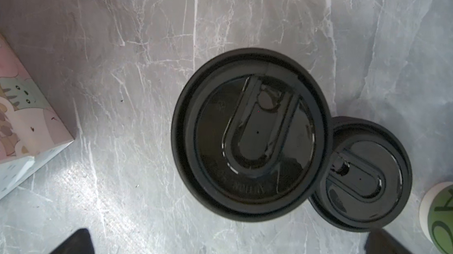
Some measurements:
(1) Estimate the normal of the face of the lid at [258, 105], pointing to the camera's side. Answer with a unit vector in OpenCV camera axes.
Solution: (-0.01, 0.14, -0.99)
